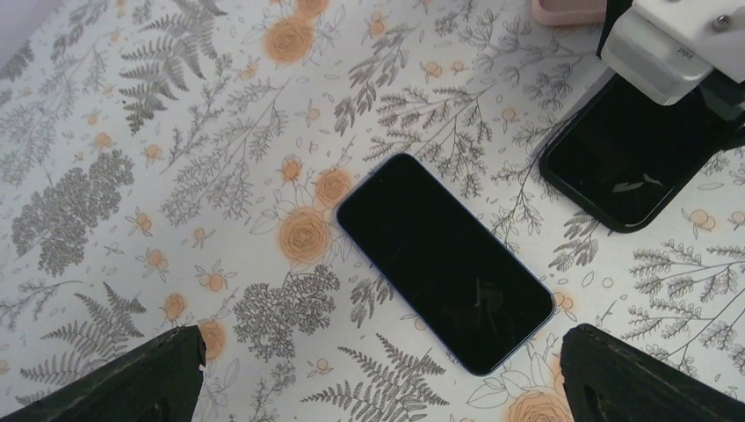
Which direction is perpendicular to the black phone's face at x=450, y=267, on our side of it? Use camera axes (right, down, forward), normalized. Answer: [-0.20, -0.22, -0.96]
